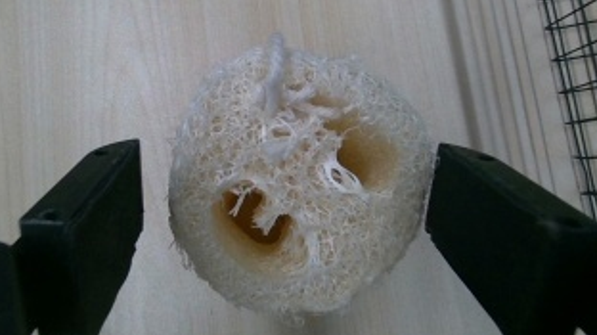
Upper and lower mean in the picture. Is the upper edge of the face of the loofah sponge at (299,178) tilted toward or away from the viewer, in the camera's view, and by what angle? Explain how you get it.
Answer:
Normal (right, down, forward): (0.14, 0.13, -0.98)
Result: toward the viewer by 9°
